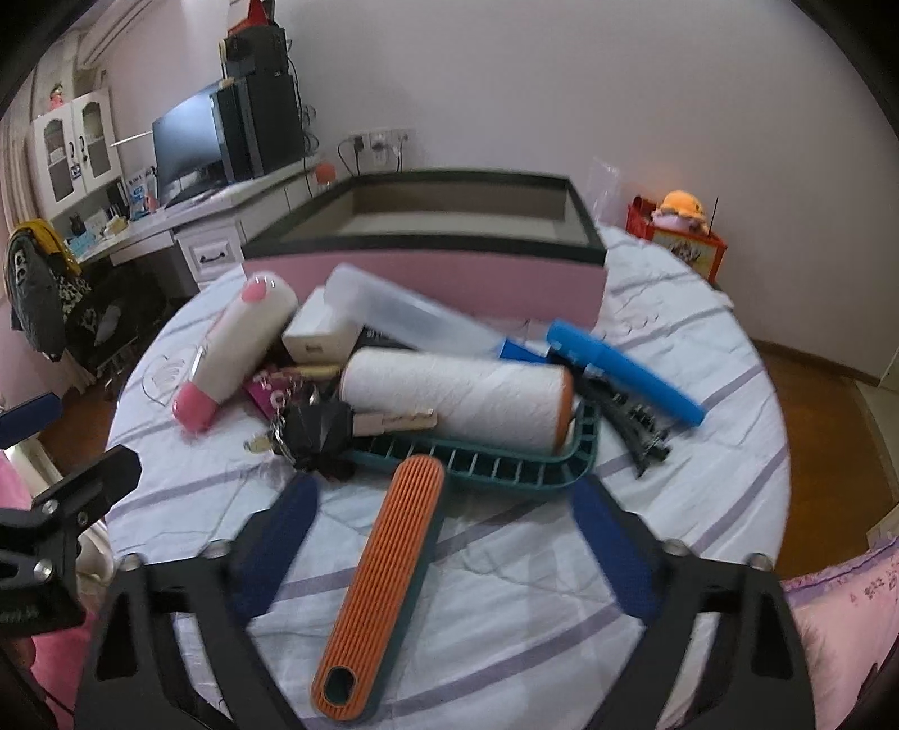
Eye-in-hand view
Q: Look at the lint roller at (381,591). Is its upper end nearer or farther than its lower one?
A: farther
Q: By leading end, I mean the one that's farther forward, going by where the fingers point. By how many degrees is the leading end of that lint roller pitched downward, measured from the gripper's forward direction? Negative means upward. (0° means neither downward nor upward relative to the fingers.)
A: -28
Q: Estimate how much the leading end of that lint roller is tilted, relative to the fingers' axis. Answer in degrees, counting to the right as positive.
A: 16
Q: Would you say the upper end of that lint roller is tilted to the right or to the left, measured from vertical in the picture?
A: right
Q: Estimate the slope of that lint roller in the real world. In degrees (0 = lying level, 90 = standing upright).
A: 4°
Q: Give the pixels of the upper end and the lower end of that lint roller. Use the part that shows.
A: (430,456) and (333,719)
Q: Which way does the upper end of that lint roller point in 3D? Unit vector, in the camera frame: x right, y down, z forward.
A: [0.24, -0.61, 0.75]
